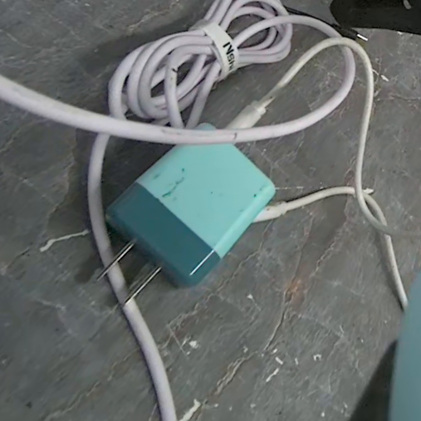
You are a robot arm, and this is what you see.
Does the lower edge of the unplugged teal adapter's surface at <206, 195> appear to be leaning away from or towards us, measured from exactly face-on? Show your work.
Normal (right, down, forward): (0.22, -0.22, -0.95)
Result: Towards

